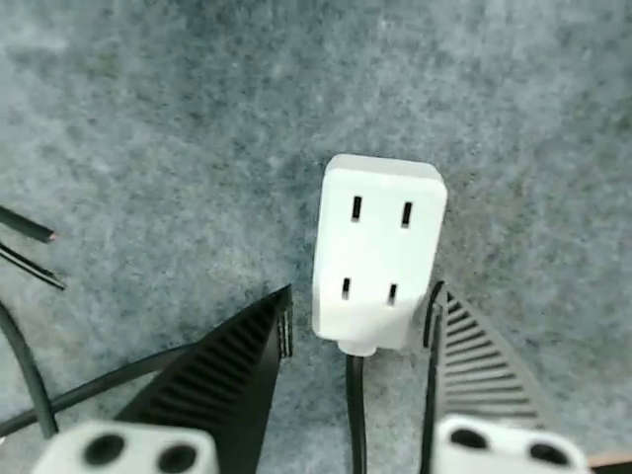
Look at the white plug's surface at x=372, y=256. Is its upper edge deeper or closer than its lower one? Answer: closer
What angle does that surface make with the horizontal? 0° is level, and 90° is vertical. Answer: 2°
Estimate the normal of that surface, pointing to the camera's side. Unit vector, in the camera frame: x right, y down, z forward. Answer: [-0.13, 0.37, -0.92]
